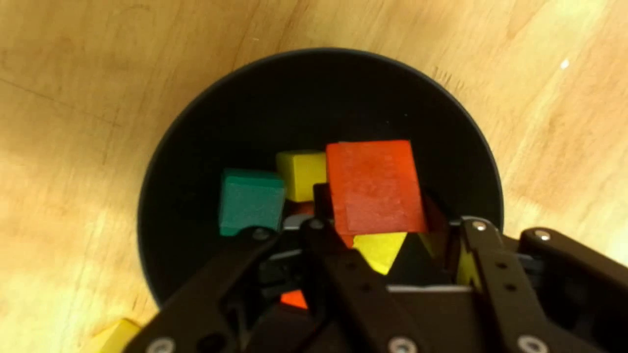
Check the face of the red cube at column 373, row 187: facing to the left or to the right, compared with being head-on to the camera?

To the right.

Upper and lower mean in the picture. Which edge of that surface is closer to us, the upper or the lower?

The lower edge.

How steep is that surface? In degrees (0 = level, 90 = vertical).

33 deg.

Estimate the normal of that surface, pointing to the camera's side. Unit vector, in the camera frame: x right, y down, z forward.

[0.09, -0.34, -0.94]

